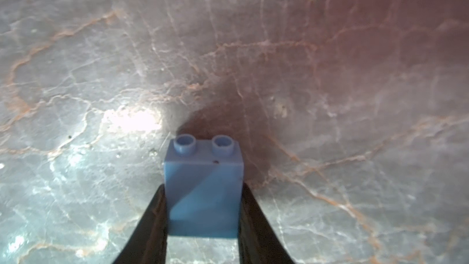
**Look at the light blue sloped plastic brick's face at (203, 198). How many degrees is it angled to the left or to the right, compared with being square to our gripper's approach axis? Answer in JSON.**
{"direction": "left", "degrees": 3}

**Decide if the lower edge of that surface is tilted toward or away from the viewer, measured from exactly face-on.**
away

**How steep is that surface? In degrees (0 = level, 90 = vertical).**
1°

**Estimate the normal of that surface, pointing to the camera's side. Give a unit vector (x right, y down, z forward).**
[0.11, 0.47, -0.88]

